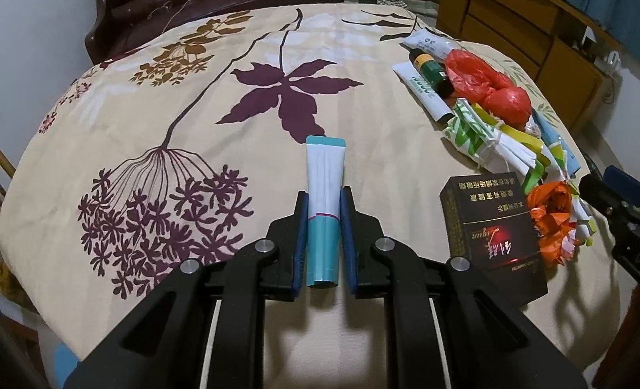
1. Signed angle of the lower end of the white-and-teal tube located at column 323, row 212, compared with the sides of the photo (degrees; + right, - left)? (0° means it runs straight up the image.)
0
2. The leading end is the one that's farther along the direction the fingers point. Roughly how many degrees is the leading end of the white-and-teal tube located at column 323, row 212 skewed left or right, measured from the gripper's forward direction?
0 degrees
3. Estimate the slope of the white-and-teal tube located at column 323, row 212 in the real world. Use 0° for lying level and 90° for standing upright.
1 degree
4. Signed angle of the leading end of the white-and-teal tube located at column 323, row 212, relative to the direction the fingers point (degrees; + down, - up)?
-31
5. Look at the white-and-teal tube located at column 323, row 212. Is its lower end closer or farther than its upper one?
closer
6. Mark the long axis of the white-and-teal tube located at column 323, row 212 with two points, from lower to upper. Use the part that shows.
column 323, row 288 and column 323, row 136
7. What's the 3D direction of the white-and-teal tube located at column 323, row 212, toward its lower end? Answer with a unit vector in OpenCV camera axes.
x=-0.01, y=0.86, z=-0.51
